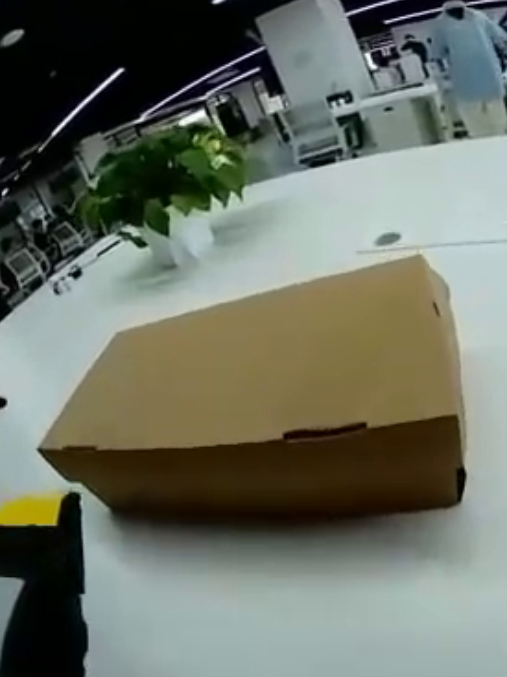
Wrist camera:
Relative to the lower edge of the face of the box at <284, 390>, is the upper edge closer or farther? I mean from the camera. farther
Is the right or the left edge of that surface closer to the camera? the right edge
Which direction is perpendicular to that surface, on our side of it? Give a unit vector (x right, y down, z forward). (-0.41, -0.76, -0.50)
